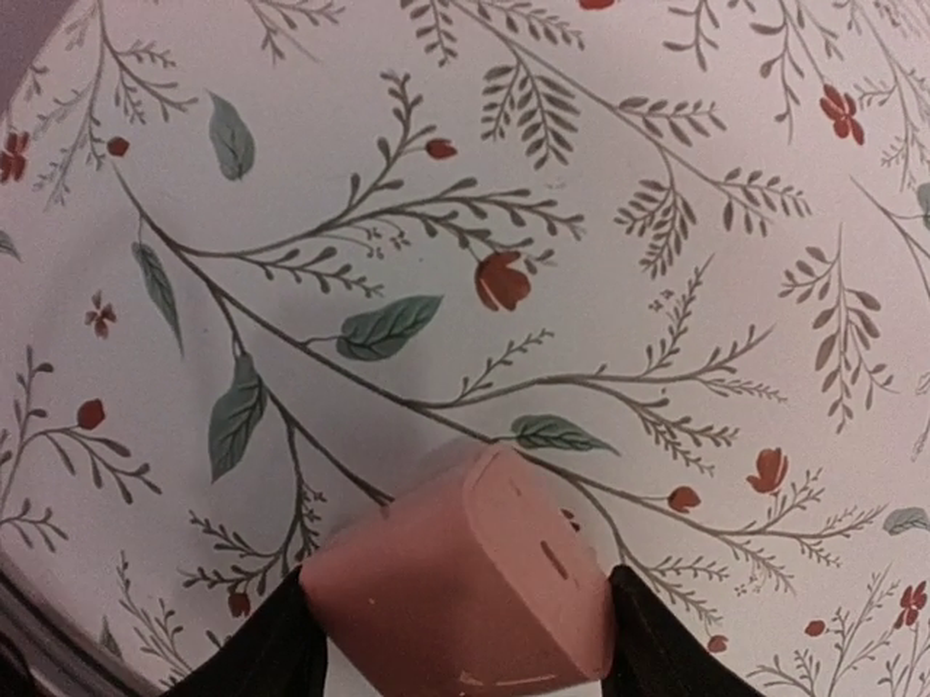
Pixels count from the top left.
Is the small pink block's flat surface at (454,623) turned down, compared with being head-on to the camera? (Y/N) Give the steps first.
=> Normal (right, down, forward): (-0.16, 0.13, -0.98)
Result: Y
